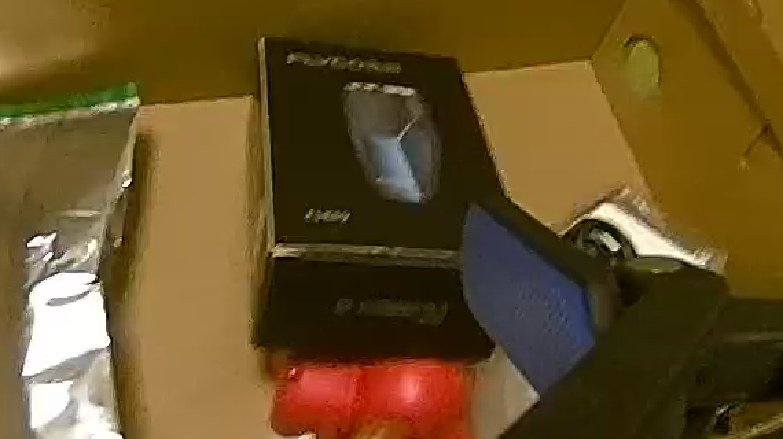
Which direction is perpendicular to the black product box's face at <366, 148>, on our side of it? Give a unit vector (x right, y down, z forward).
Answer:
[0.23, -0.77, -0.60]
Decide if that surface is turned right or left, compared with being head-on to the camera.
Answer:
right
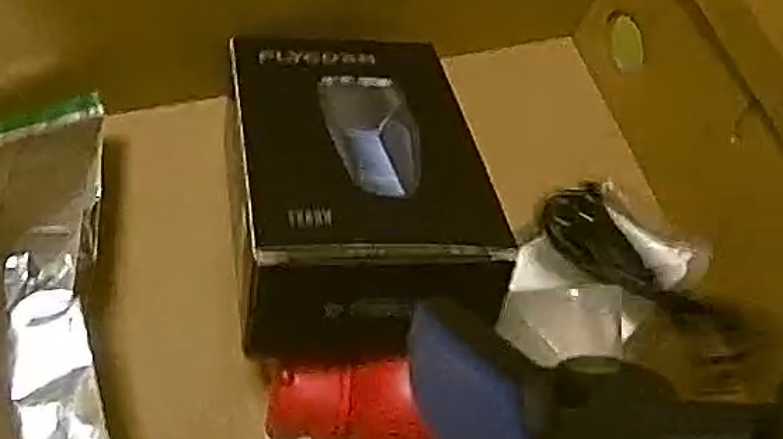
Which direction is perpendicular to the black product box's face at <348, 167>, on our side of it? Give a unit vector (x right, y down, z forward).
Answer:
[0.18, -0.77, -0.61]
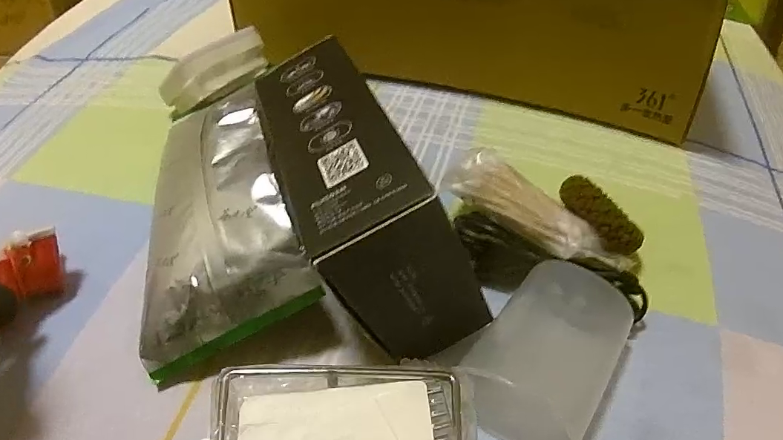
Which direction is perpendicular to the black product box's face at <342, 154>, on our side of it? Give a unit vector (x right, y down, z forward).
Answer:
[-0.36, -0.61, -0.71]
